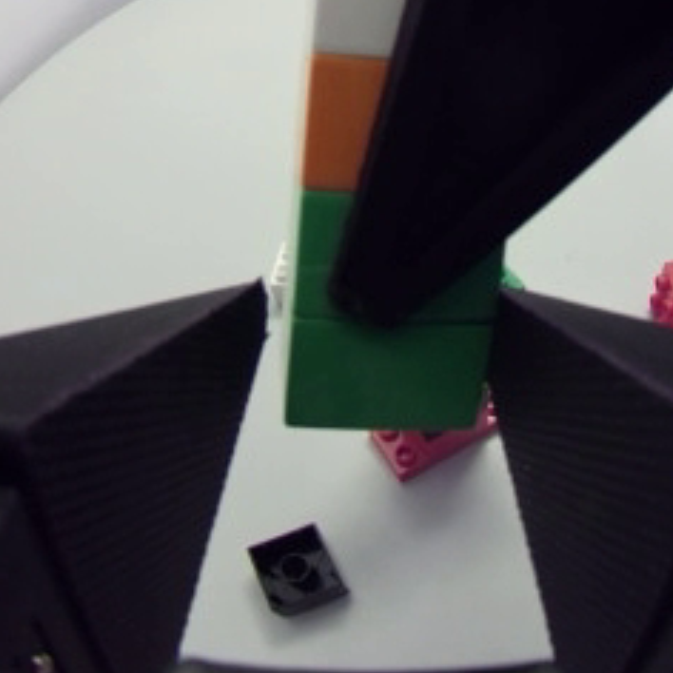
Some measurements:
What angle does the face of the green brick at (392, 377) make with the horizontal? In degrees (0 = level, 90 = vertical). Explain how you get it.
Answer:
Normal (right, down, forward): (0.07, 0.38, -0.92)
Up: (-0.17, -0.55, -0.82)
Result: 58 degrees.
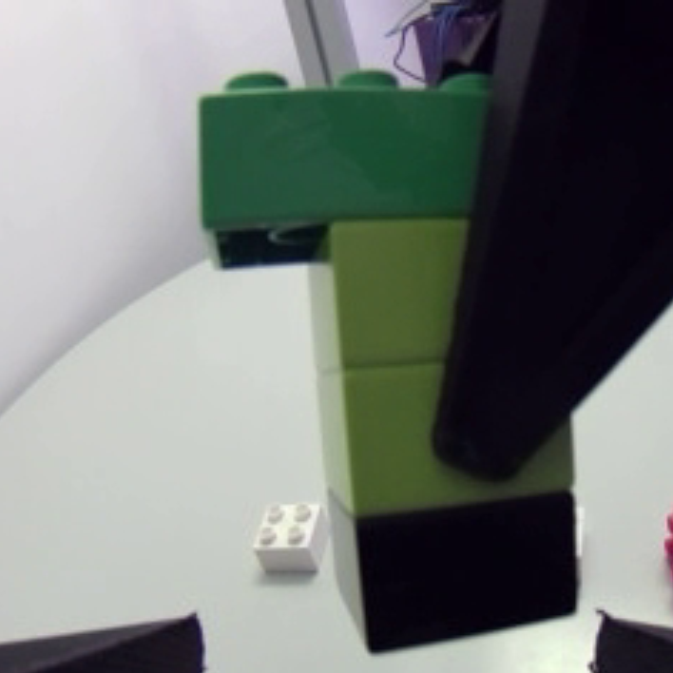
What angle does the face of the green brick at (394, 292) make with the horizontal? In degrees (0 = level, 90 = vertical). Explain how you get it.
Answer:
Normal (right, down, forward): (0.12, -0.05, -0.99)
Up: (-0.26, -0.85, -0.46)
Result: 62 degrees.
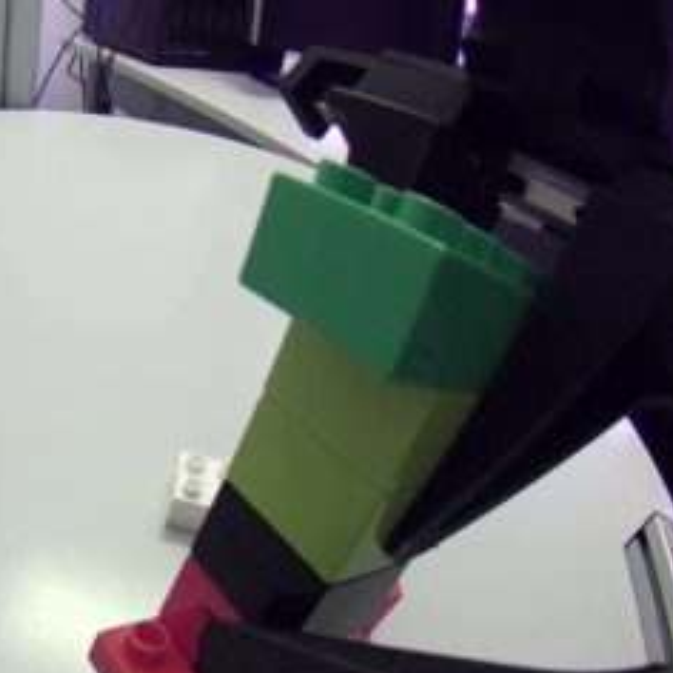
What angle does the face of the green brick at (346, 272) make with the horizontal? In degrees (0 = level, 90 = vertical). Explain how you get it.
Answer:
Normal (right, down, forward): (-0.57, -0.01, -0.82)
Up: (0.37, -0.80, -0.47)
Result: 79 degrees.
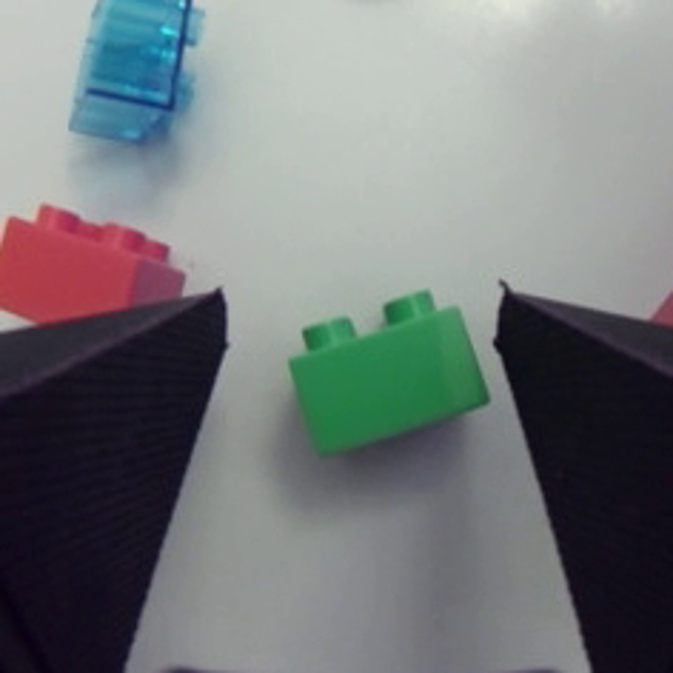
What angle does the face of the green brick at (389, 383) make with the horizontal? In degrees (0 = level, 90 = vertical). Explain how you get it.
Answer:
Normal (right, down, forward): (-0.07, 0.10, -0.99)
Up: (-0.06, 0.00, -1.00)
Result: 6 degrees.
